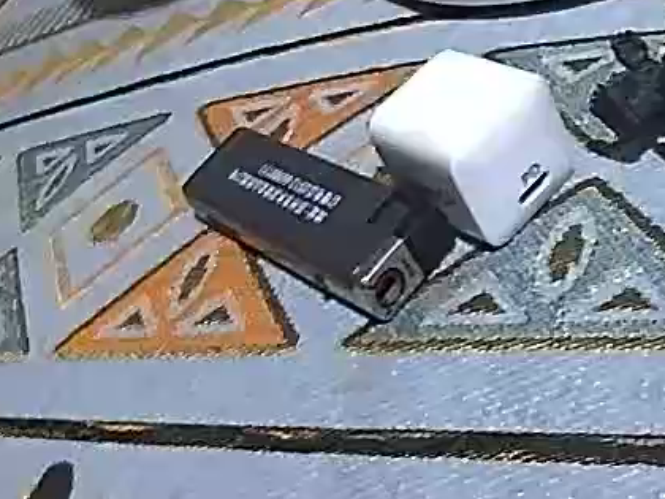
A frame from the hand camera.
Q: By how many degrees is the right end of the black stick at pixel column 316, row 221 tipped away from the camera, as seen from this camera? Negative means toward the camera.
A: -52
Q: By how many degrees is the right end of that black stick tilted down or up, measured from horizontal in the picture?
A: Down by 27°.
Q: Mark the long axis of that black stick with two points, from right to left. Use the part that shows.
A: column 439, row 283 and column 195, row 158
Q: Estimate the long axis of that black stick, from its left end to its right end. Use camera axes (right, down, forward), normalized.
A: (0.58, 0.29, -0.76)
